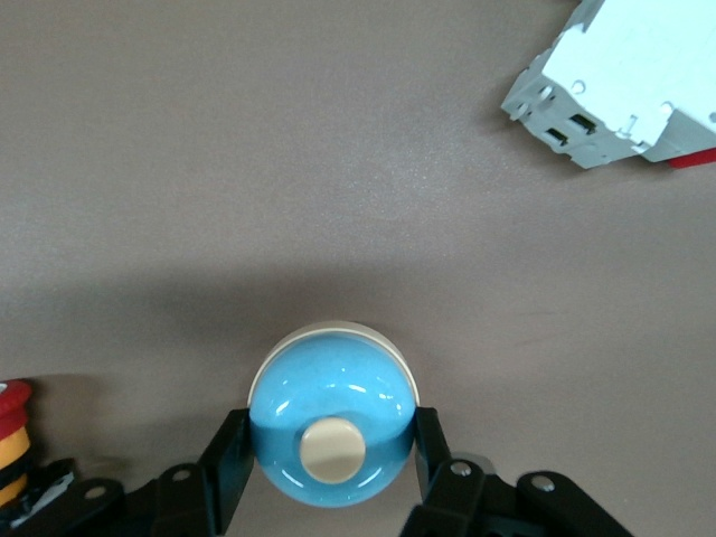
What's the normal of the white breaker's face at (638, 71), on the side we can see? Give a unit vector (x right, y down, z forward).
(0.04, 0.06, -1.00)

